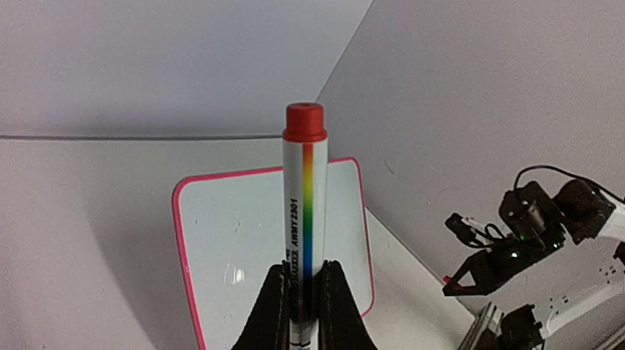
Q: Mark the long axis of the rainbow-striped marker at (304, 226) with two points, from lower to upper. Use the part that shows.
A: (303, 348) and (305, 103)
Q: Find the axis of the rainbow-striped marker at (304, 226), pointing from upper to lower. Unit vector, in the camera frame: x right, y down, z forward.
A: (-0.01, 0.93, 0.35)
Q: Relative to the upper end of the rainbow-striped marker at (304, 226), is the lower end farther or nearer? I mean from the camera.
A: farther
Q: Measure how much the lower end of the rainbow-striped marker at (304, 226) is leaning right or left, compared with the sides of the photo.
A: left by 1°
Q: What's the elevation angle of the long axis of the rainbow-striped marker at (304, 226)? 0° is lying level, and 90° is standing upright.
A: 60°
